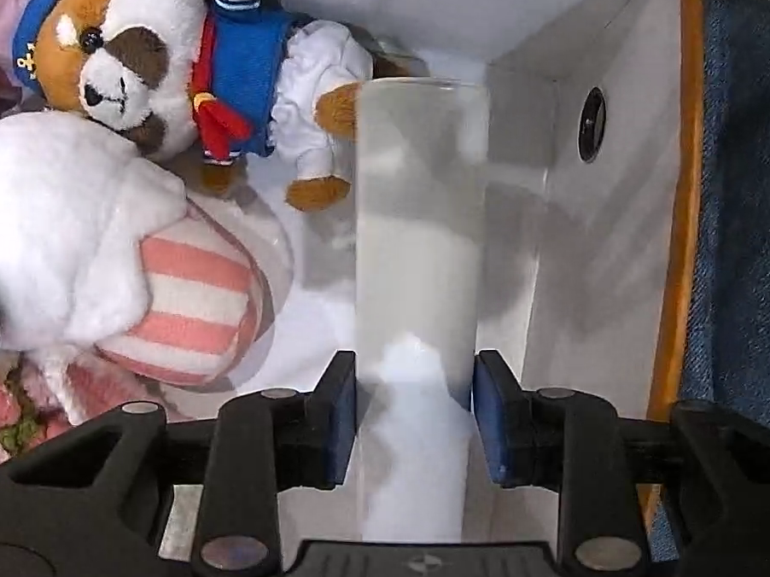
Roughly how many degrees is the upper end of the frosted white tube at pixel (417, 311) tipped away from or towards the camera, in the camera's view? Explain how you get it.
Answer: Ends: upper (423, 78); lower (411, 543)
Axis, lower to upper (right, down, forward): [0.02, -0.99, -0.14]
Result: 11° towards
